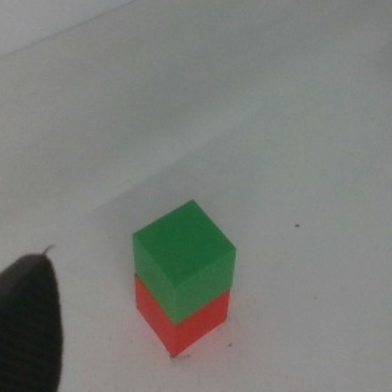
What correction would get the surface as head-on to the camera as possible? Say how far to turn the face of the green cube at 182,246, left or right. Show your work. Normal (right, down, forward): (-0.03, -0.60, -0.80)
Result: turn it right by 3 degrees
